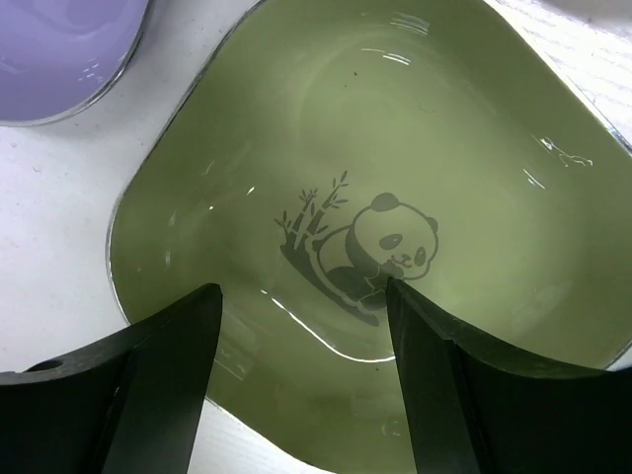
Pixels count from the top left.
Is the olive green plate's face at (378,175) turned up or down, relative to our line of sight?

down

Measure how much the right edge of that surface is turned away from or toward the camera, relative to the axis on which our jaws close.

toward the camera by 6°

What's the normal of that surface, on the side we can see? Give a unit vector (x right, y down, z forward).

x=-0.11, y=0.33, z=-0.94

